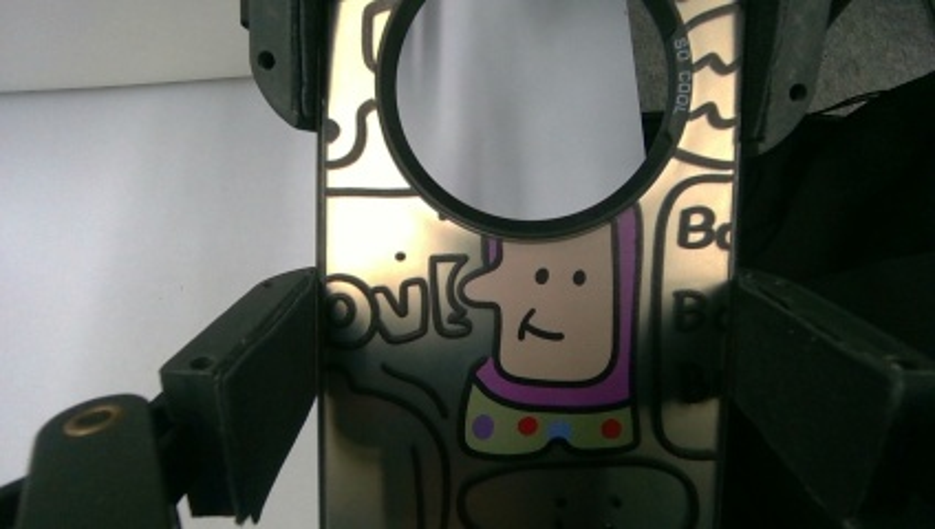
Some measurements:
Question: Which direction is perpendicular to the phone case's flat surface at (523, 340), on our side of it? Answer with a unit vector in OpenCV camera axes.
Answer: [-0.04, 0.05, -1.00]

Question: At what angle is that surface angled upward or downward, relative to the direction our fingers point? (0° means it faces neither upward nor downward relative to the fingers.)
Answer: 15 deg up

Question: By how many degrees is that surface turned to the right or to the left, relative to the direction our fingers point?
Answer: 2 deg left

